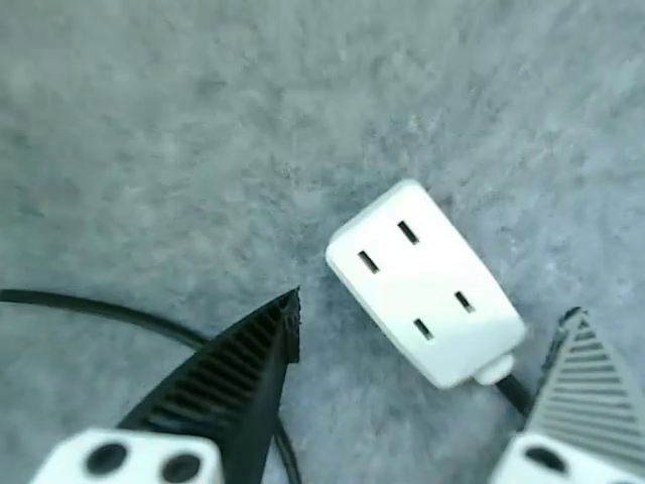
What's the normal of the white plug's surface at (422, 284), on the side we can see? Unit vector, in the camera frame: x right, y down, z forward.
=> (-0.12, 0.19, -0.98)
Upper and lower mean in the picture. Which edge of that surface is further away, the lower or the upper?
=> lower
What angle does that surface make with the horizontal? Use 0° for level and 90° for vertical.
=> 5°
